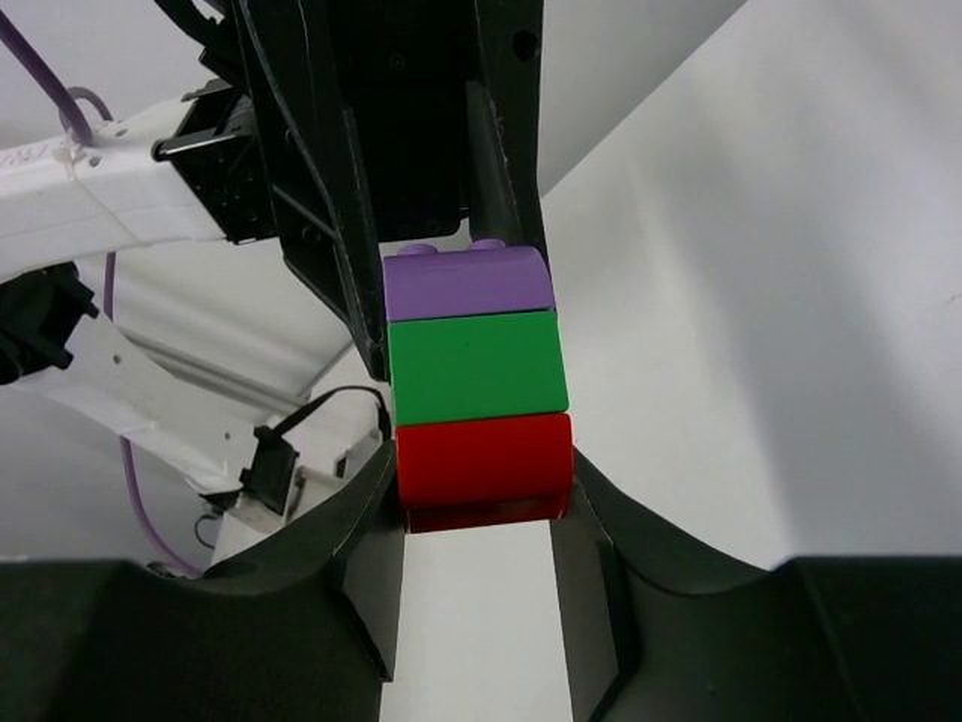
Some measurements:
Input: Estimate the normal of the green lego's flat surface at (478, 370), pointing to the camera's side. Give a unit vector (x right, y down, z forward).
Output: [0.04, -0.28, -0.96]
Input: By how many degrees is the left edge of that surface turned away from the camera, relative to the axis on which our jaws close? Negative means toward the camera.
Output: -3
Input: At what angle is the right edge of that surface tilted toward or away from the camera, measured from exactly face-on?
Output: away by 2 deg
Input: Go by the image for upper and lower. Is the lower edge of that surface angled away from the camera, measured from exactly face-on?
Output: no
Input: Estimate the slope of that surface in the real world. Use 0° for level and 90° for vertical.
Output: 57 deg
